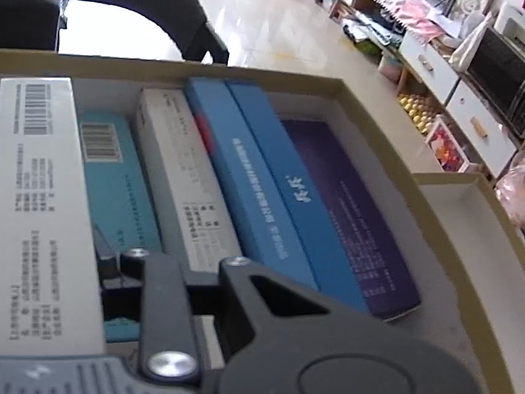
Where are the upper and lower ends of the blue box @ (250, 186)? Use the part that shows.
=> (195, 75) and (296, 299)
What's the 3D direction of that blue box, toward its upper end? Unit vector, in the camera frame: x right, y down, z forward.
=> x=-0.37, y=-0.76, z=0.54
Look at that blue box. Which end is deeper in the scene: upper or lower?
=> Upper
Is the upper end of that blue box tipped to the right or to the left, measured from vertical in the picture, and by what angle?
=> 24° left
